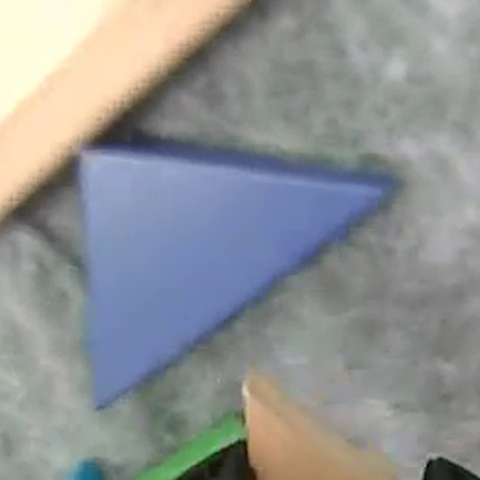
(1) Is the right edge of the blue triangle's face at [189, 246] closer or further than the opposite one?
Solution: closer
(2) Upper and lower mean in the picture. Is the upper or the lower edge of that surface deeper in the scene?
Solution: the lower edge
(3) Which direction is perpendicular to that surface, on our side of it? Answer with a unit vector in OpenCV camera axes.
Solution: (-0.20, 0.35, -0.91)
